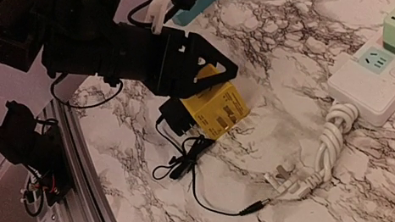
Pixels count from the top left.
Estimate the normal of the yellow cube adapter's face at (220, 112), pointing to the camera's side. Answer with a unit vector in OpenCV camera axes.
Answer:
[0.41, 0.53, -0.74]
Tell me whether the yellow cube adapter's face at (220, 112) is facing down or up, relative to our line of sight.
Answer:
down
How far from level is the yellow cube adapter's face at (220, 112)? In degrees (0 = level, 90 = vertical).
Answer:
88 degrees
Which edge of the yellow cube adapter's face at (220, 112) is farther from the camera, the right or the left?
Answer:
right
